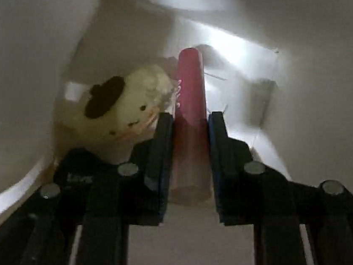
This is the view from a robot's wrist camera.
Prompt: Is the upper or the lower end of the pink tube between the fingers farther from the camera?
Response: upper

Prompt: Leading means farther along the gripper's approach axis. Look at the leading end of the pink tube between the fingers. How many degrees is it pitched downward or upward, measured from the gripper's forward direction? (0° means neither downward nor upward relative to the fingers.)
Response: up by 21 degrees

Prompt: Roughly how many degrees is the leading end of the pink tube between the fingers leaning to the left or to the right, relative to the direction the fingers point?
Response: right by 1 degree

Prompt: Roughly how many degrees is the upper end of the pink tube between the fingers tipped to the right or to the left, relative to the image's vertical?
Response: right by 1 degree

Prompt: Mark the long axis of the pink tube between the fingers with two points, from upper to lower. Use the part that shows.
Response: (192,47) and (191,205)

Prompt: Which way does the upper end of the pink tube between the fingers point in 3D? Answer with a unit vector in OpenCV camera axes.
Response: (0.05, -0.80, 0.59)

